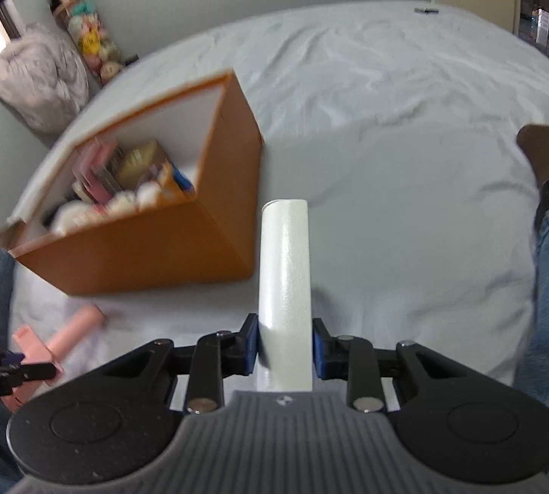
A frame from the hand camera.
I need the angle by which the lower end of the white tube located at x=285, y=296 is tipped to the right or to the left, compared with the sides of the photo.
1° left.

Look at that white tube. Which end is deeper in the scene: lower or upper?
Upper.

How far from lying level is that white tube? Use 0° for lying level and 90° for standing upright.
5°.

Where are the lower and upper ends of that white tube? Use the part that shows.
x=284, y=391 and x=287, y=199

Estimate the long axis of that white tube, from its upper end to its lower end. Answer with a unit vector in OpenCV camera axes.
[-0.03, 0.90, -0.44]

